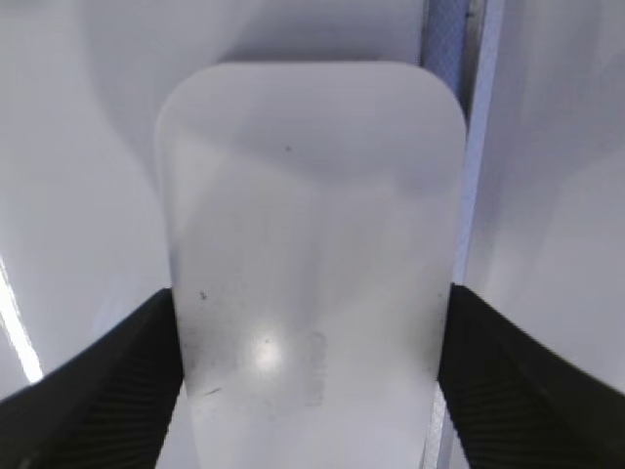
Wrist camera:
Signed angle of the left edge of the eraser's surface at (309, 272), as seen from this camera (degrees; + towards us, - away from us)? 1
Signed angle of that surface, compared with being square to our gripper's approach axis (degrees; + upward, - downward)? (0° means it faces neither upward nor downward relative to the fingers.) 6
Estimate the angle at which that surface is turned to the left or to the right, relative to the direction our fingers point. 0°
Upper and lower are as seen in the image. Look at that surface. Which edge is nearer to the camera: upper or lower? Upper
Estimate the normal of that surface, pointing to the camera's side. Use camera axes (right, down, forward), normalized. (0.02, 0.35, -0.94)
